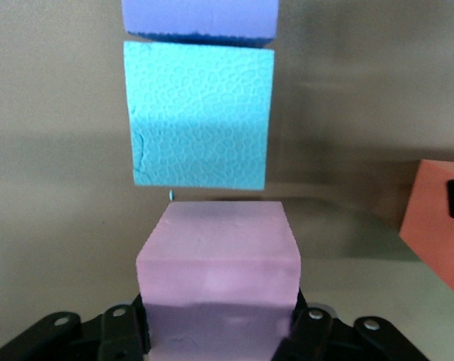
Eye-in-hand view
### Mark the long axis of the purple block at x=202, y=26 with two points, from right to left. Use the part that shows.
x=276, y=27 and x=124, y=25

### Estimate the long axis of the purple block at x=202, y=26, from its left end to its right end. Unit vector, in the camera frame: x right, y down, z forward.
[1.00, -0.01, -0.01]

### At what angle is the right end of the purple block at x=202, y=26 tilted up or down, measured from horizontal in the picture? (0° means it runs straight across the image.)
down by 1 degree

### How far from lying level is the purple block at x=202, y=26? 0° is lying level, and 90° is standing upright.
2 degrees

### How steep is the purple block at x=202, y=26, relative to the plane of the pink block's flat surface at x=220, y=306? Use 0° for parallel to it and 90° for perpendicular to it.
1 degree

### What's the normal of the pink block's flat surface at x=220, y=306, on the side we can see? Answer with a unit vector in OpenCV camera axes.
[-0.02, 0.32, -0.95]

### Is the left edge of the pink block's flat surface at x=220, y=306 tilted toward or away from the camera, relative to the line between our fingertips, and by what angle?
toward the camera by 2 degrees

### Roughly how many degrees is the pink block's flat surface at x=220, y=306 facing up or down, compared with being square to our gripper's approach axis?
down by 14 degrees

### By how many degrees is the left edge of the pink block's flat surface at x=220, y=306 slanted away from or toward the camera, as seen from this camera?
away from the camera by 2 degrees

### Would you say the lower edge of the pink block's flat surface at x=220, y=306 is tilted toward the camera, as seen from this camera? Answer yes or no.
no

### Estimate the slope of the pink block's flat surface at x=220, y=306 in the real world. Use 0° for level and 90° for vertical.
3 degrees

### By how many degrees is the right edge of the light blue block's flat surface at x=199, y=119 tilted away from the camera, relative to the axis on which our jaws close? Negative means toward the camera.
1

